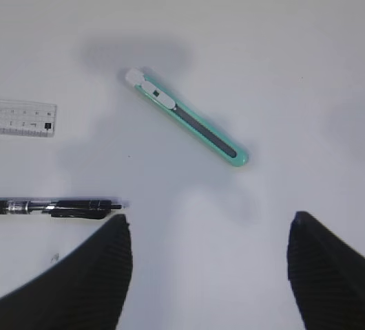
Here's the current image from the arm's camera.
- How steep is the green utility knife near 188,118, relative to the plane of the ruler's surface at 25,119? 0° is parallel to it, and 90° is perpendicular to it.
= 2°
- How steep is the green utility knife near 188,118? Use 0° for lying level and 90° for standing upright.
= 3°
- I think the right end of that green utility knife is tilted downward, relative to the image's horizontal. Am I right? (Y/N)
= Y
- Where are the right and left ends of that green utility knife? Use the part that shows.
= 245,163 and 128,71
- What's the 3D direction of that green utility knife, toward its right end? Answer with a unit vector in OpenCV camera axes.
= (0.78, 0.62, -0.05)
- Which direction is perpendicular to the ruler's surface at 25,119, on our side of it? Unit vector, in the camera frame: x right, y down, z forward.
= (-0.05, -0.06, -1.00)
